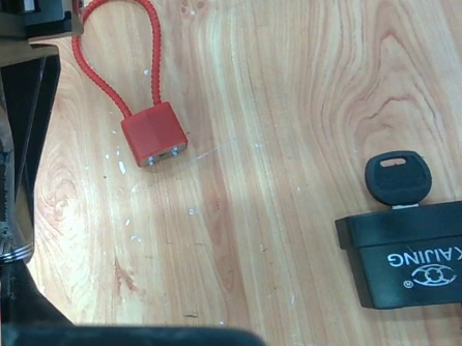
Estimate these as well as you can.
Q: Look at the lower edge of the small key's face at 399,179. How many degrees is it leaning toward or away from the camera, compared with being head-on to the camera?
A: Toward by 15°
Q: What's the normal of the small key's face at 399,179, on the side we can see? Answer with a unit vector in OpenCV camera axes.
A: x=0.06, y=-0.27, z=-0.96
